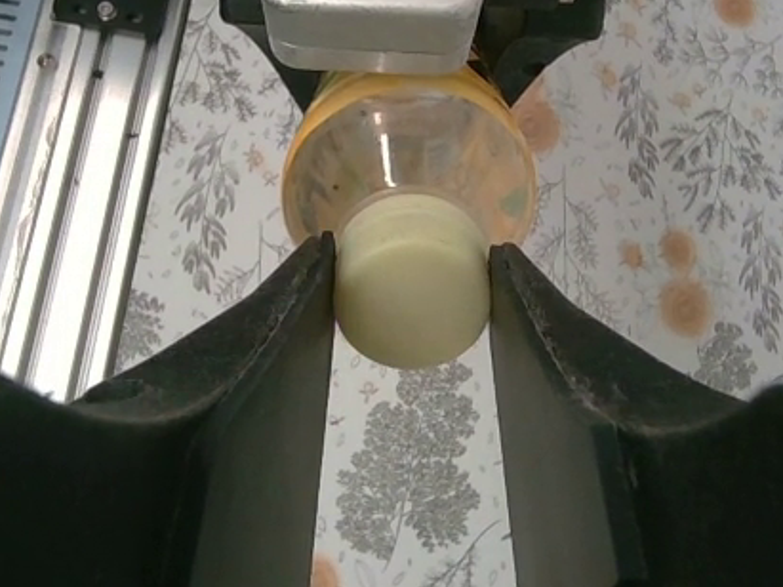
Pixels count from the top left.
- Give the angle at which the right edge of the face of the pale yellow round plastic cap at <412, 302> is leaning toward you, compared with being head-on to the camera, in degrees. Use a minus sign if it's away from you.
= -4
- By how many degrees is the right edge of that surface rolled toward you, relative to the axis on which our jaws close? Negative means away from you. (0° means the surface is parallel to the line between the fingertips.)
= -5
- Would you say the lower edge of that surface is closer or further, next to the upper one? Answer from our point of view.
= further
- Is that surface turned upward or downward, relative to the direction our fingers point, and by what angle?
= 37° upward
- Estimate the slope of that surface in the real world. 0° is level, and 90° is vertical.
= 30°
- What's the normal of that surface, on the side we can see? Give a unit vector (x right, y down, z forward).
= x=0.04, y=0.38, z=-0.92
